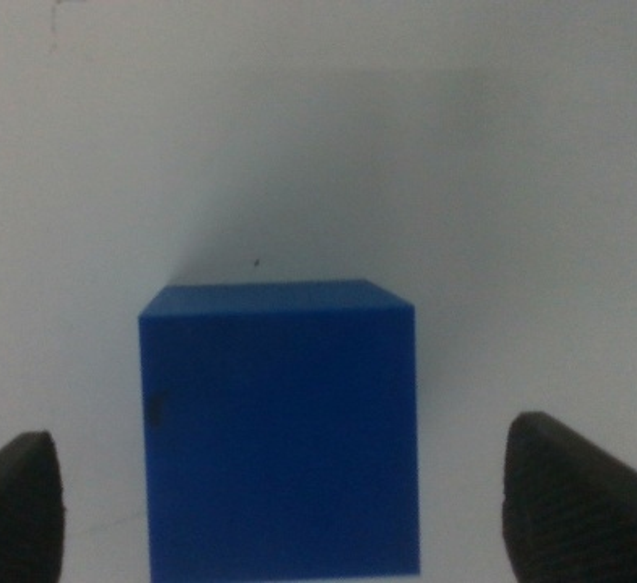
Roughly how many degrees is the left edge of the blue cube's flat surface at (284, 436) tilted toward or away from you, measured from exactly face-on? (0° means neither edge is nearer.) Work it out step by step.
Normal (right, down, forward): x=0.12, y=0.09, z=-0.99
Result: Toward me by 4°.
